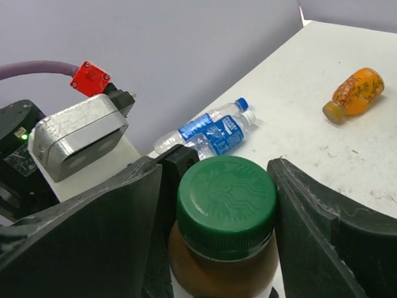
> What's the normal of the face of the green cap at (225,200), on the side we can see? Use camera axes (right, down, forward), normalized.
x=-0.10, y=-0.69, z=-0.72
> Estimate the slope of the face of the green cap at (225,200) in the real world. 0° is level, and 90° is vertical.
19 deg
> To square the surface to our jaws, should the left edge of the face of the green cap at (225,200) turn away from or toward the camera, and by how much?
Turn it toward the camera by 3 deg
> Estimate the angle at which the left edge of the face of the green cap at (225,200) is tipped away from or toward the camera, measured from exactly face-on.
Away from the camera by 2 deg
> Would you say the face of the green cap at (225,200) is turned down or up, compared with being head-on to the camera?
Up
